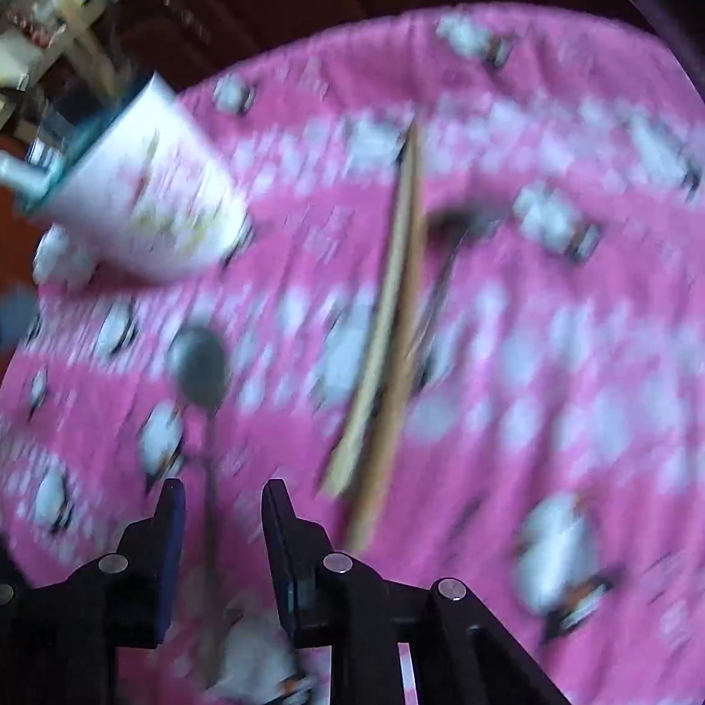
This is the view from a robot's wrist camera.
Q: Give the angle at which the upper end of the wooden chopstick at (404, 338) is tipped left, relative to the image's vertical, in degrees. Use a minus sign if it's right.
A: -8
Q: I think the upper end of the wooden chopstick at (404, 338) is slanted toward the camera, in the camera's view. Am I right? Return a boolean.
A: false
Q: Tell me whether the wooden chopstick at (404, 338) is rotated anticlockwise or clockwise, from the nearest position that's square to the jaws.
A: clockwise
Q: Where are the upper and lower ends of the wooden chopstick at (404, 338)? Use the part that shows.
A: (414, 120) and (352, 552)
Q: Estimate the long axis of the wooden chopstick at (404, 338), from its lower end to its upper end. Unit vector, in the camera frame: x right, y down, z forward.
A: (0.20, -0.90, 0.38)
